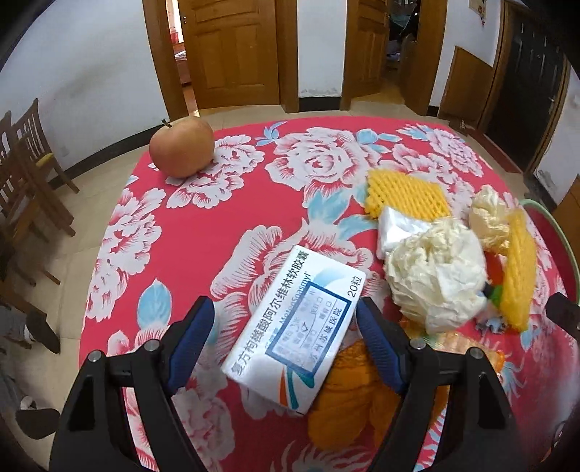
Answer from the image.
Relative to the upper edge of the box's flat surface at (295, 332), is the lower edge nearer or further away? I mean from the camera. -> Nearer
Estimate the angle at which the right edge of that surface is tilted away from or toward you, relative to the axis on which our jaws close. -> Toward me by 3 degrees
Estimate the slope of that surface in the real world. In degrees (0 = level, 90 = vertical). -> 1 degree
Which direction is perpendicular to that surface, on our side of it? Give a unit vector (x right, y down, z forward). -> (-0.03, -0.59, -0.80)
